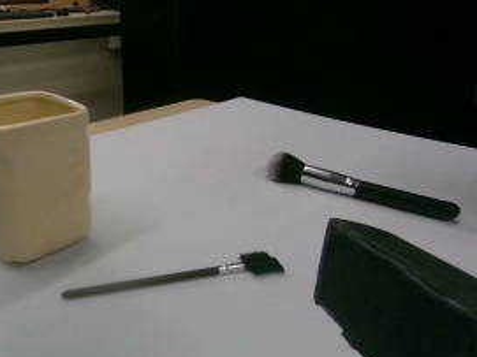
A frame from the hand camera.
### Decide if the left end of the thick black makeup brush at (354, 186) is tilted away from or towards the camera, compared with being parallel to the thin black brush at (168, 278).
Away

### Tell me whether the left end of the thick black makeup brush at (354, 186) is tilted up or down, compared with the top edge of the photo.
Up

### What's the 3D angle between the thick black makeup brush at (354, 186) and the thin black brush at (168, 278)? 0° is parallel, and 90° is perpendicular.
50°

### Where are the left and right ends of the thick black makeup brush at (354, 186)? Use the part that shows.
(271, 162) and (459, 216)

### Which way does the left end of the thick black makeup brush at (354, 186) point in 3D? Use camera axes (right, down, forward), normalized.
[-0.92, -0.32, 0.23]

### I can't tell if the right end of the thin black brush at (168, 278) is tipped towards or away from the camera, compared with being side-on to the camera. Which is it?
Away

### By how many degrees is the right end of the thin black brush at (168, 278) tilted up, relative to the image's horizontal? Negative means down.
10

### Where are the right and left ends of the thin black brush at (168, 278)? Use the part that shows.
(281, 259) and (62, 296)

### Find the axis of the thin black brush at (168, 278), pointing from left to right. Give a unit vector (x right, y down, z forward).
[0.87, -0.10, 0.49]

